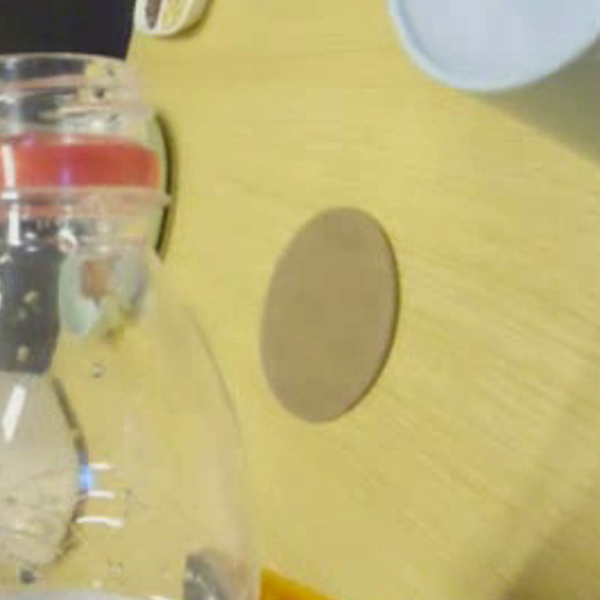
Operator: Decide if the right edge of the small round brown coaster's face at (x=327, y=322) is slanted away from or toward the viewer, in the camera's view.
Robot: toward
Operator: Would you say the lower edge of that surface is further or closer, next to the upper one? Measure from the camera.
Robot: closer
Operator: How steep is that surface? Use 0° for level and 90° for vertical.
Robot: 1°
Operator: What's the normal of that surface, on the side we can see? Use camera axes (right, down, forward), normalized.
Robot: x=-0.82, y=-0.18, z=-0.54
